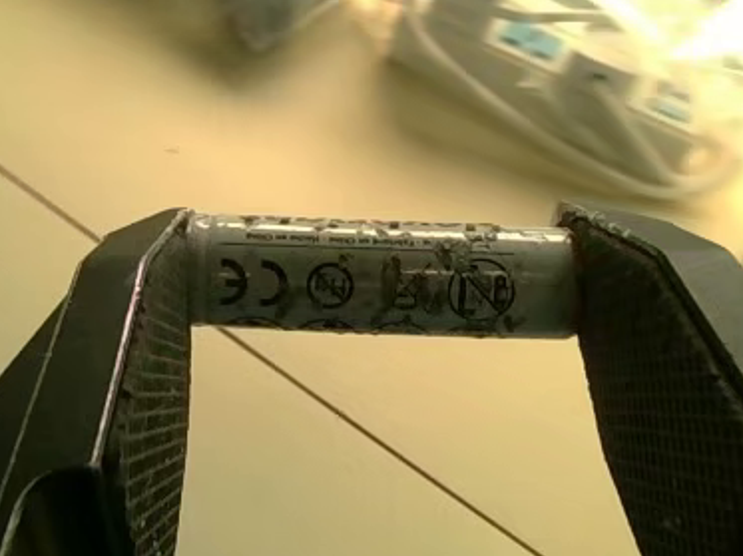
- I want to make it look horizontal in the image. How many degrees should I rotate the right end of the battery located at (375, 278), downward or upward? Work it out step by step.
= Ends: right (574, 284); left (187, 271)
Result: turn it upward by 2°
